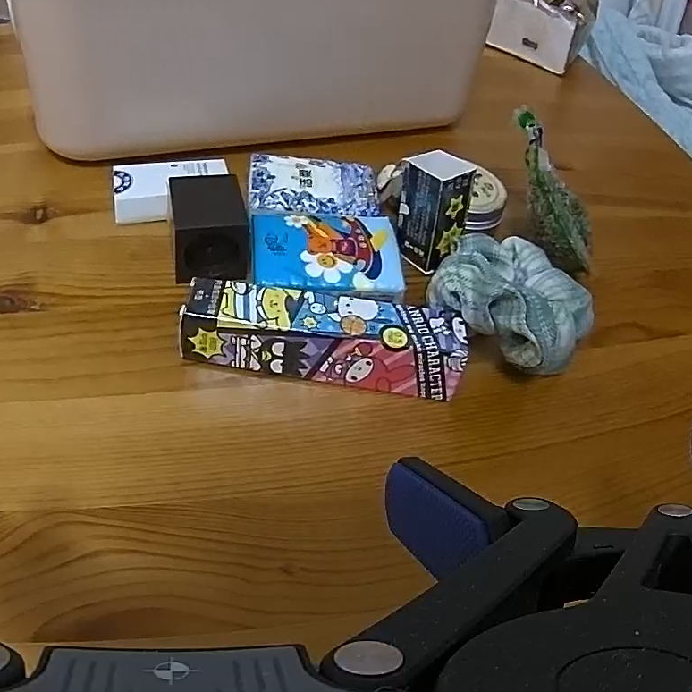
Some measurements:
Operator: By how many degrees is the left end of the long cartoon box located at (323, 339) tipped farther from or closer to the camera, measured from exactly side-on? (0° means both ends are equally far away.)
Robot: Closer to the camera by 4 degrees.
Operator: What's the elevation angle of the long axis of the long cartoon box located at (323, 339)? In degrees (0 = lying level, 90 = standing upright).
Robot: 0 degrees.
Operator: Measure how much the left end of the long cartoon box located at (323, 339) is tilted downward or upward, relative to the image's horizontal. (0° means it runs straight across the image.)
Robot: Upward by 8 degrees.
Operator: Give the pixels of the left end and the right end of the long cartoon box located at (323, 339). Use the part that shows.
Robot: (179, 319) and (466, 358)
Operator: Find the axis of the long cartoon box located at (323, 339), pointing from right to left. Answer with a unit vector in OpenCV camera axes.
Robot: x=-0.99, y=-0.13, z=-0.10
